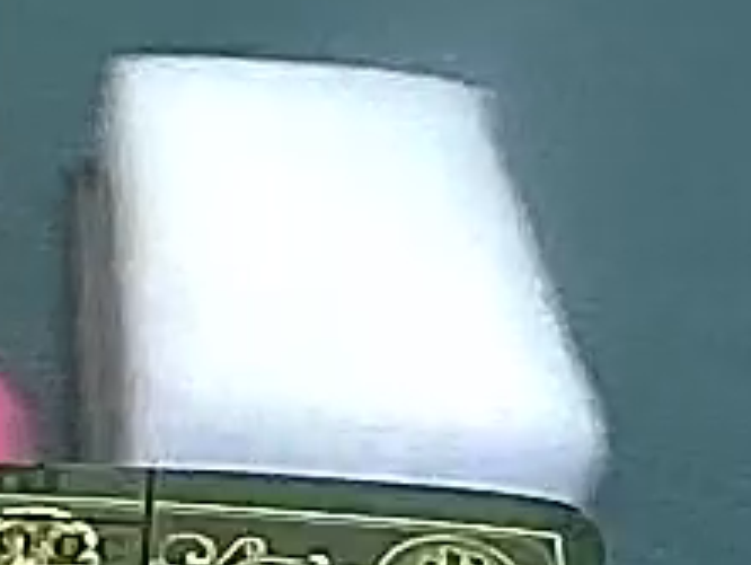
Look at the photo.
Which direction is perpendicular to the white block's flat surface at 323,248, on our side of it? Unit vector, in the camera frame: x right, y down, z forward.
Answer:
x=0.22, y=-0.71, z=-0.67
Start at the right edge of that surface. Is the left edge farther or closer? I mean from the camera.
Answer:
closer
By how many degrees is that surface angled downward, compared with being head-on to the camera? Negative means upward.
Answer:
-47
